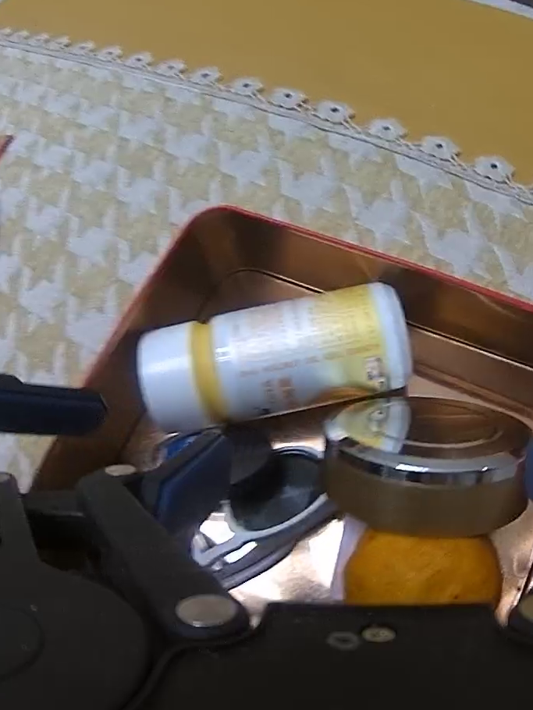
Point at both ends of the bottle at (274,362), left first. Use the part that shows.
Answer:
(139,390) and (409,332)
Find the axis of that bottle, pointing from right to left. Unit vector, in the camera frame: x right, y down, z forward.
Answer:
x=-0.97, y=0.21, z=0.11
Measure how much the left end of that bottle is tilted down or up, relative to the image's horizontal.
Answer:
Down by 12 degrees
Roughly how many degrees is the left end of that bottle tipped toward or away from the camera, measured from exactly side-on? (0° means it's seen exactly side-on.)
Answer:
Away by 6 degrees
